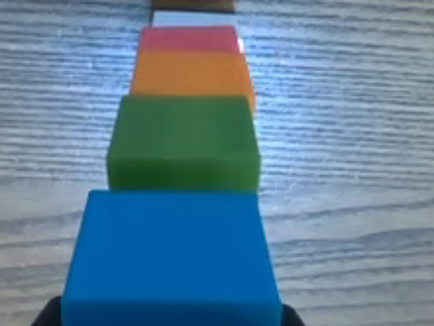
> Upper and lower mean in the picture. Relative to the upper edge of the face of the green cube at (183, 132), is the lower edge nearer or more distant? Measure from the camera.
Nearer.
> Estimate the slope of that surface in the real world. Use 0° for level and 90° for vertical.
83°.
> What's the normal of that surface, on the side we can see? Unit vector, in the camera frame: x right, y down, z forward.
x=0.01, y=-0.82, z=-0.57
